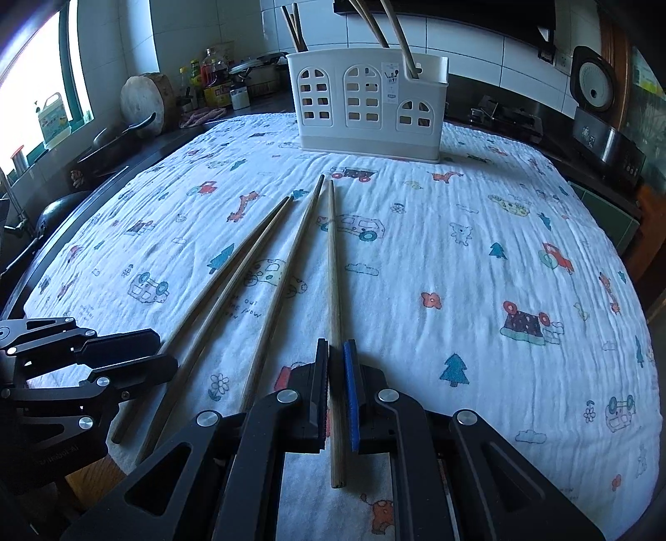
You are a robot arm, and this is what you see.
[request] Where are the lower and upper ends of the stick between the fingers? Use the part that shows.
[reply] (340, 488) and (330, 180)
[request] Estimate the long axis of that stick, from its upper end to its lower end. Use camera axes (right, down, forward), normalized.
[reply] x=0.02, y=0.74, z=-0.67
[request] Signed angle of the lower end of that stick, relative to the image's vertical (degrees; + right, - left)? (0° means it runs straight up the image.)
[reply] 2
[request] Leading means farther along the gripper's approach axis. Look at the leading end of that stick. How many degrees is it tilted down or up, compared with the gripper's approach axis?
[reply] 36 deg up
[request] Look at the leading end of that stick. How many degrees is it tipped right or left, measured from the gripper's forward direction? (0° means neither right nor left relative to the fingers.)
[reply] 1 deg left
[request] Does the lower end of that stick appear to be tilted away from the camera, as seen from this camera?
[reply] no
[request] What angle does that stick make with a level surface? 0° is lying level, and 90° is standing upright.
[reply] 1 deg
